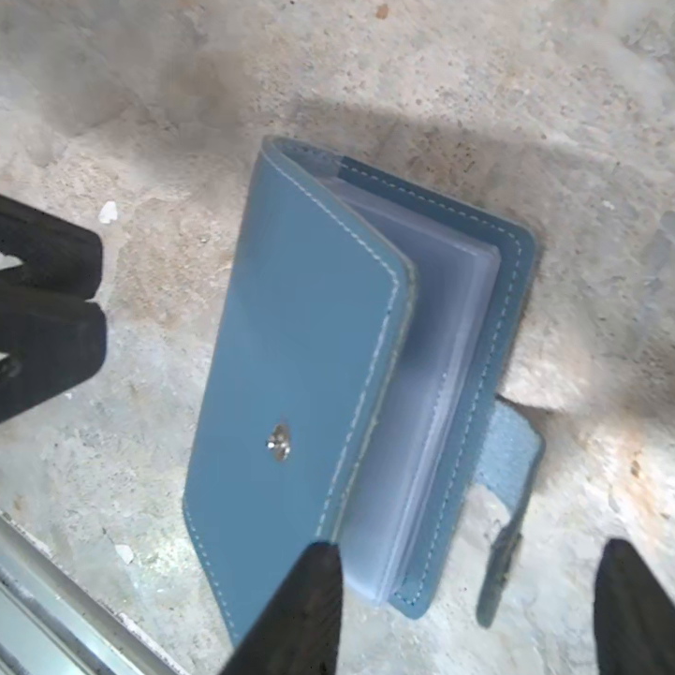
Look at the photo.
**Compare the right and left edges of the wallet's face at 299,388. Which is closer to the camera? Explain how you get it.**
Normal (right, down, forward): x=-0.85, y=0.02, z=-0.53
Result: right

